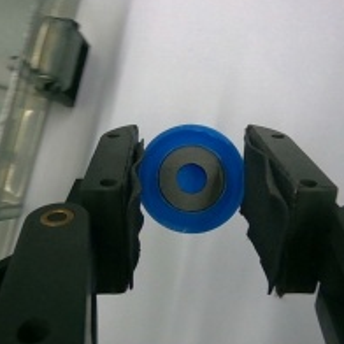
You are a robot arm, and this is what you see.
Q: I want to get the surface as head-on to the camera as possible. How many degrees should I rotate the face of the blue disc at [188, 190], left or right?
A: Turn it 5 degrees left
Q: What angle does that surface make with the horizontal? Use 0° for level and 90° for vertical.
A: 9 degrees
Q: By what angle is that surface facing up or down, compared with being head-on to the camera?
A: 8 degrees down
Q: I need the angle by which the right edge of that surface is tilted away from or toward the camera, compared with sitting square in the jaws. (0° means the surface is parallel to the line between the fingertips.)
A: 2 degrees away
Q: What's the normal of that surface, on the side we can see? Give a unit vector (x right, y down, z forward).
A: (0.05, 0.09, -0.99)
